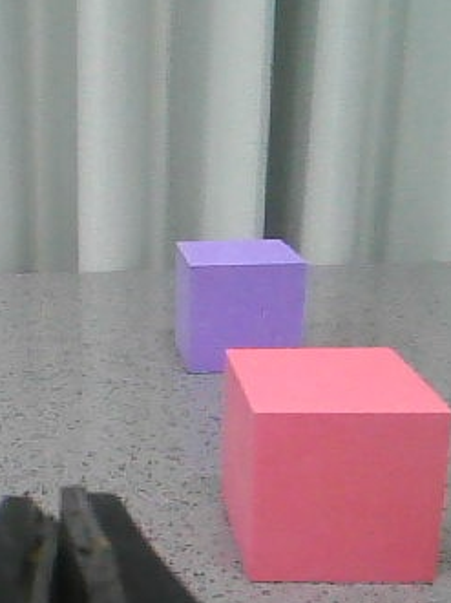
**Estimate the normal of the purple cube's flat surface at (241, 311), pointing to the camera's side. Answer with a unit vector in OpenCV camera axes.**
[0.18, 0.28, -0.94]

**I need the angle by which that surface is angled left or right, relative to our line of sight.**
12 deg right

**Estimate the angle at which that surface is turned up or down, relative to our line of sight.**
17 deg down

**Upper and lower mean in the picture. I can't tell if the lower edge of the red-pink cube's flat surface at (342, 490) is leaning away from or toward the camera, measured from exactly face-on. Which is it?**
away from the camera

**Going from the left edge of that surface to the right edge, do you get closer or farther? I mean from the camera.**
farther

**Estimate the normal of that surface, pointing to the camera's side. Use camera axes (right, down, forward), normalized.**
[0.12, 0.28, -0.95]

